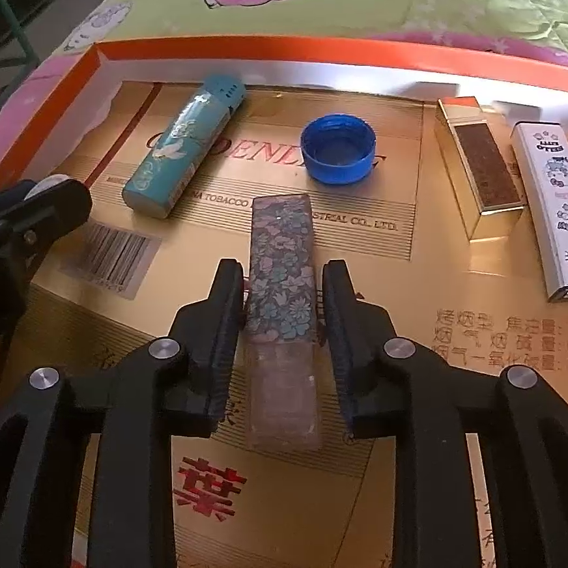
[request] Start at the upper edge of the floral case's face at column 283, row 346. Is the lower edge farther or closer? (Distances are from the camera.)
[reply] closer
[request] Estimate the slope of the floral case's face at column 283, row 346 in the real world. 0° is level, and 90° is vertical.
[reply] 3 degrees
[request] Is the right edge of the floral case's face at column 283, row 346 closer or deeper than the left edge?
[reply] closer
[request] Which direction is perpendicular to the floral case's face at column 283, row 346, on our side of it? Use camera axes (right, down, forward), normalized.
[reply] x=-0.15, y=-0.35, z=-0.92
